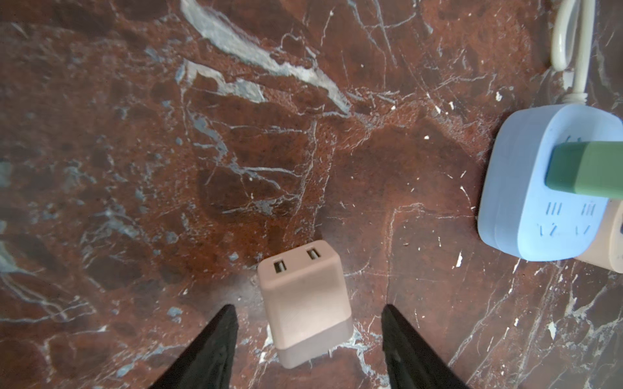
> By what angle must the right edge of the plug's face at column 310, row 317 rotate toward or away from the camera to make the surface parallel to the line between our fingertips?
turn it 17 degrees toward the camera
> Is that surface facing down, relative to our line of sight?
yes
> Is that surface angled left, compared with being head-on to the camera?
no
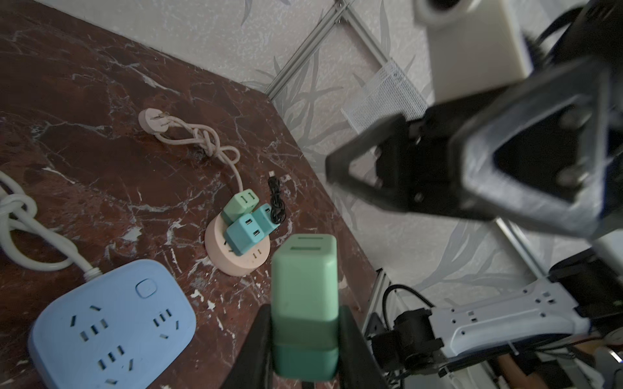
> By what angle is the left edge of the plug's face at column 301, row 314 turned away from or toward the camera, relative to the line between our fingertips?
6 degrees away
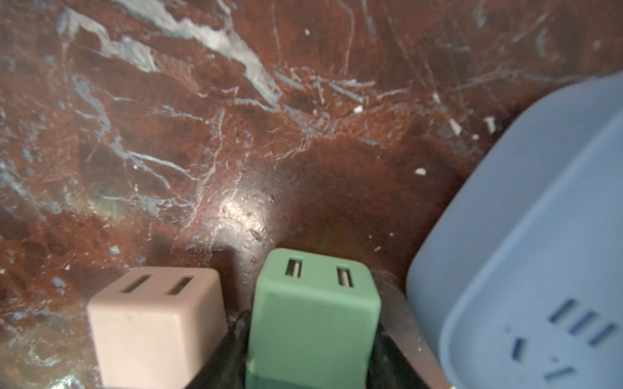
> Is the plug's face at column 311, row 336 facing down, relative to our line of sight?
yes
